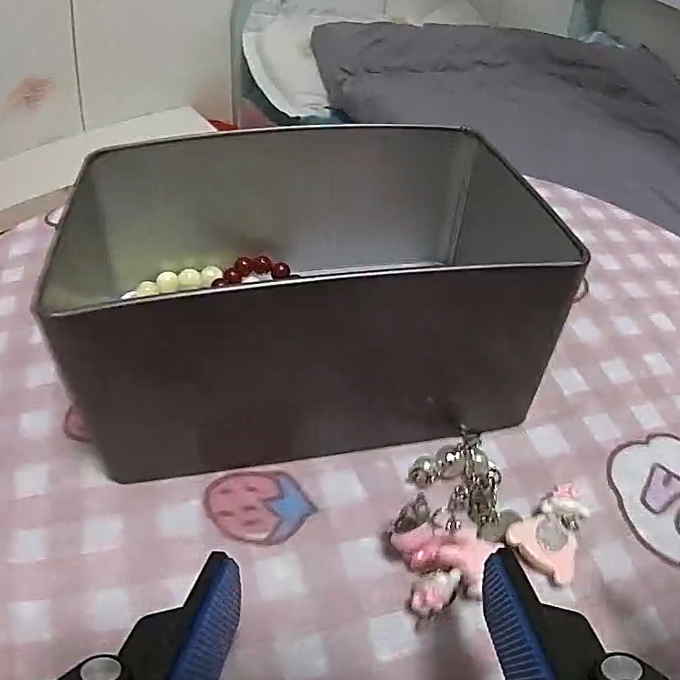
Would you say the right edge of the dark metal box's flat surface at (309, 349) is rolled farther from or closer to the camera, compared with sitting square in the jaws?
farther from the camera

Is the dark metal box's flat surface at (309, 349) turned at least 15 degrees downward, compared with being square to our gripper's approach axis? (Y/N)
Y

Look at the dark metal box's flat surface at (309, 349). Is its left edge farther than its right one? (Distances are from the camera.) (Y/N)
N

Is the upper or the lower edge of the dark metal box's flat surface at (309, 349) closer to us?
the upper edge

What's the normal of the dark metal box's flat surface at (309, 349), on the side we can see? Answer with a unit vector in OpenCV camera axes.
x=0.21, y=0.67, z=-0.71

